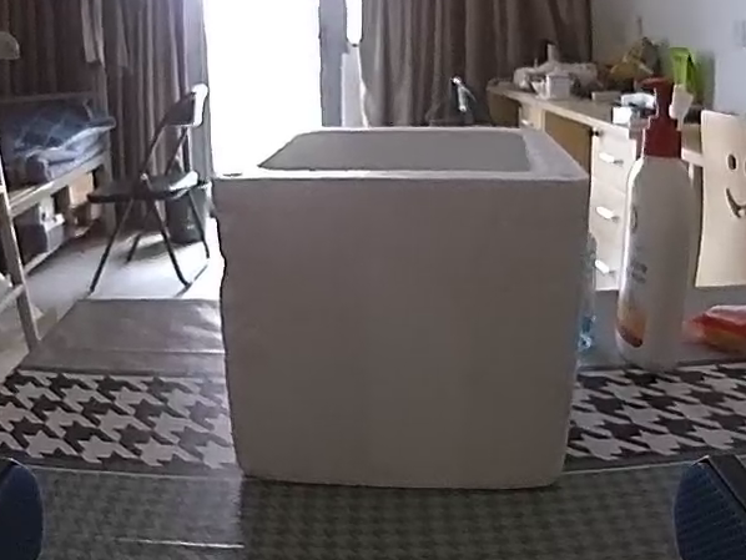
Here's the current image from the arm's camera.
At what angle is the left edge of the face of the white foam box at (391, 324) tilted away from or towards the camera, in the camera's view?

3 degrees away from the camera

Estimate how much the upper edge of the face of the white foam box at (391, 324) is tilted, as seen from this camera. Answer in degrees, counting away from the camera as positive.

-22

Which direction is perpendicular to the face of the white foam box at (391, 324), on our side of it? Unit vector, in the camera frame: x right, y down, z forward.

x=-0.07, y=0.32, z=-0.94

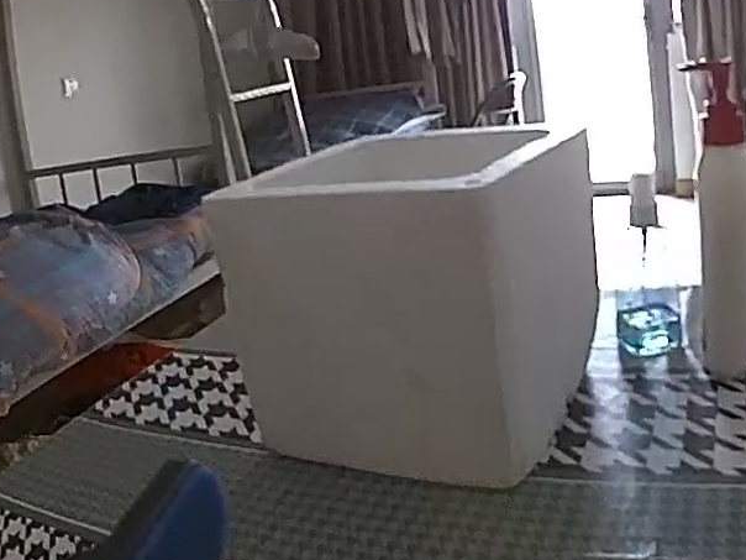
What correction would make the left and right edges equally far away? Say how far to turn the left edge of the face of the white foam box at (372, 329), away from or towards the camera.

turn it 32 degrees towards the camera

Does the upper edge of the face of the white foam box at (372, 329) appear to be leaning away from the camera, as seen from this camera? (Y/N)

N

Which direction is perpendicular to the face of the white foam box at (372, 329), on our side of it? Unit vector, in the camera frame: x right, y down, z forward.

x=-0.49, y=0.34, z=-0.80

